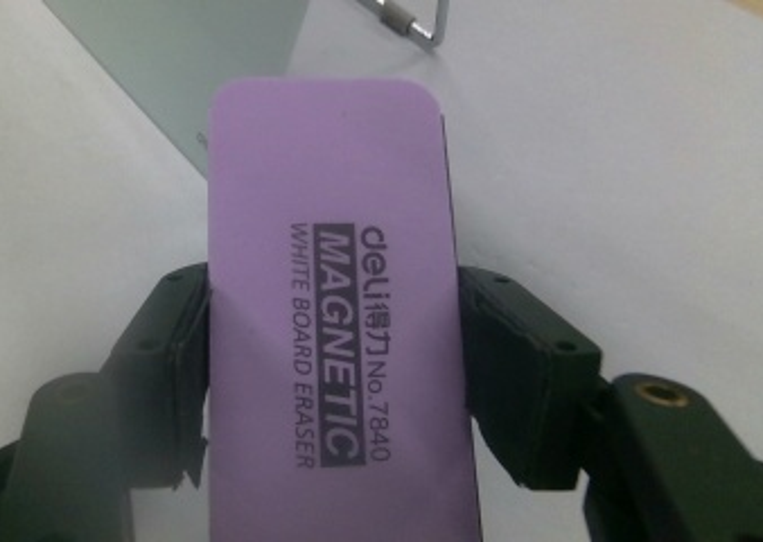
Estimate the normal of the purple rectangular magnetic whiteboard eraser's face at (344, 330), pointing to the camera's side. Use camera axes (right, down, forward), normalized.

(0.21, -0.17, -0.96)

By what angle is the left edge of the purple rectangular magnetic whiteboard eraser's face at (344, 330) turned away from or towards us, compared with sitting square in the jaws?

1° towards

